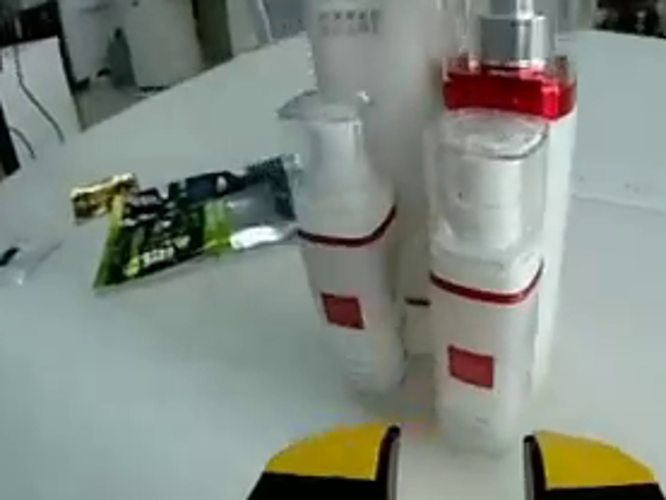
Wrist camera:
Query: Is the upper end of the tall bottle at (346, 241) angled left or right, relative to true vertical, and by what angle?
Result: left by 2 degrees
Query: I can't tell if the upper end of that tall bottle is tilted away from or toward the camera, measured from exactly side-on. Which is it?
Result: toward the camera
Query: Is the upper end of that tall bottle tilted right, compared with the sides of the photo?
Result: no
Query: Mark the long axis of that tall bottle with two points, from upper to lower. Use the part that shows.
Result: (320, 89) and (380, 391)
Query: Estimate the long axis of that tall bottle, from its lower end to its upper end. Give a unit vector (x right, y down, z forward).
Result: (-0.19, -0.87, -0.46)
